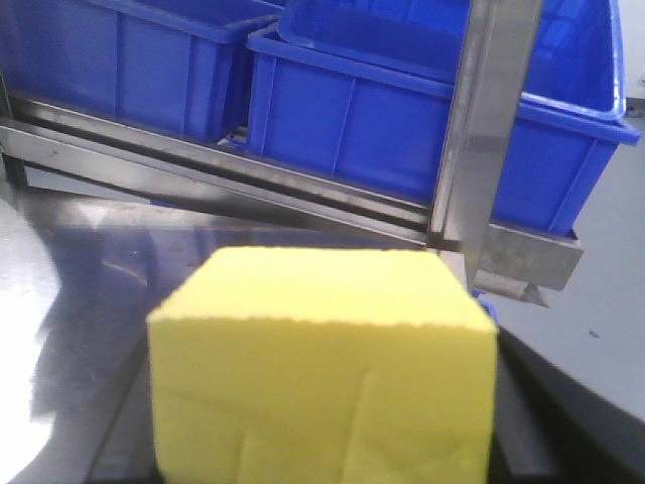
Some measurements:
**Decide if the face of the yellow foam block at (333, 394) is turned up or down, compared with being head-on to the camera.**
down

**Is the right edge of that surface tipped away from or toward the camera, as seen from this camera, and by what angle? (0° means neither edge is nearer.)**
0 degrees

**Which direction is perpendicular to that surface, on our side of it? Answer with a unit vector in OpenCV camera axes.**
(-0.02, 0.37, -0.93)

